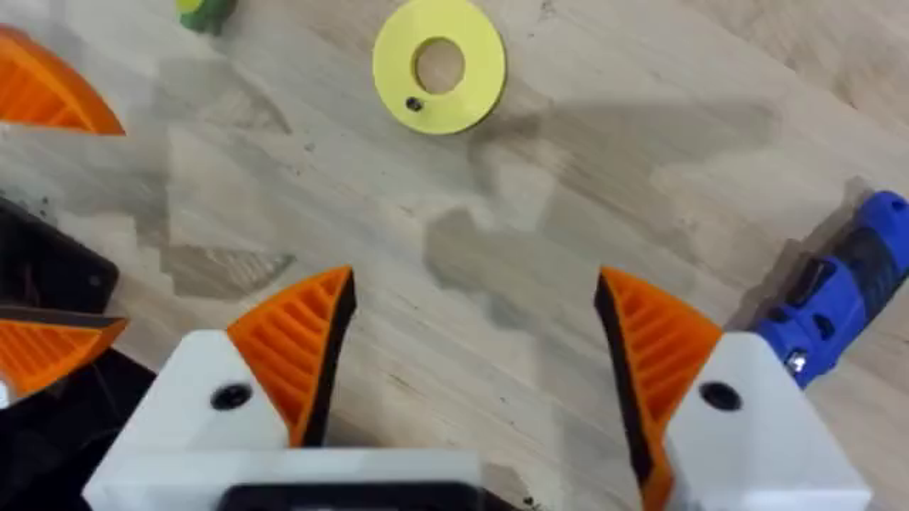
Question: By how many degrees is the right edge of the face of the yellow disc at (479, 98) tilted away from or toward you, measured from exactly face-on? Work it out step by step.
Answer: Normal (right, down, forward): [-0.14, 0.24, -0.96]
Result: 6 deg toward me

